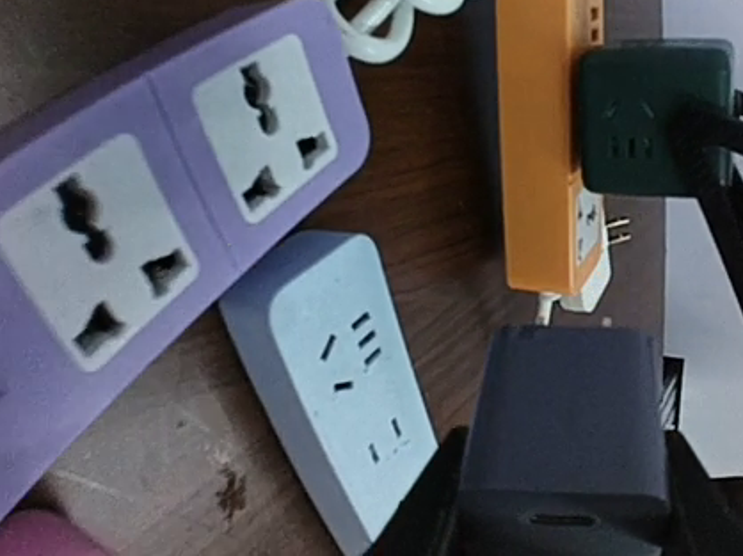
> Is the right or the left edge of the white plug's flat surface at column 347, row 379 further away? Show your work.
Normal (right, down, forward): (0.74, 0.13, -0.65)
Result: Right.
